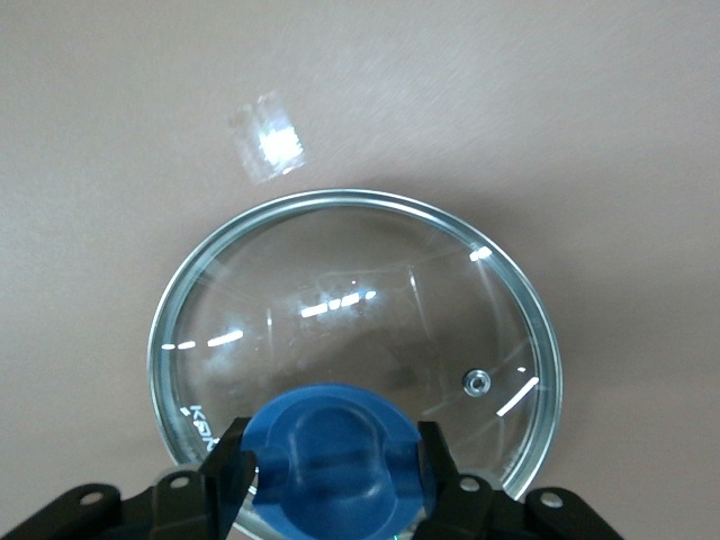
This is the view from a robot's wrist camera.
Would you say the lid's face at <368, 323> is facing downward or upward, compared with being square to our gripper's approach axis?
down

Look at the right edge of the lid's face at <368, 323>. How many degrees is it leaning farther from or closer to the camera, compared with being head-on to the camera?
3° closer

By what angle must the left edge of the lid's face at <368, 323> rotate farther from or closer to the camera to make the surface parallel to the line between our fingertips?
turn it 3° closer to the camera

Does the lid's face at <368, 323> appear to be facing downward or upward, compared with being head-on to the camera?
down

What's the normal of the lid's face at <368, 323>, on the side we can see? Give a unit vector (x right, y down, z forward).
(-0.07, 0.22, -0.97)

